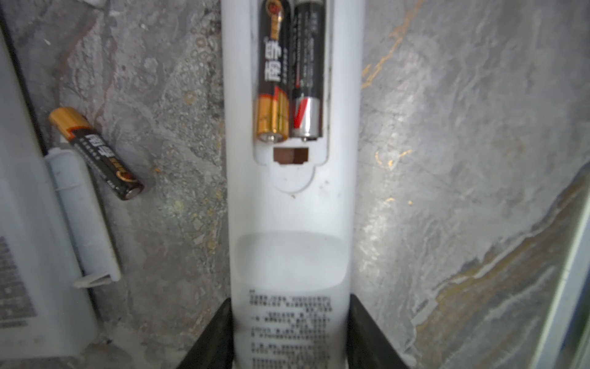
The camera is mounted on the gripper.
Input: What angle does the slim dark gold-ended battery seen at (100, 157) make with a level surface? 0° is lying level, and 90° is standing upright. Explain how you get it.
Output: Ends: lower (135, 196); upper (57, 108)
Axis, upper to lower (right, down, forward): (0.67, 0.74, 0.05)
Up: (-0.05, 0.12, -0.99)
Result: 0°
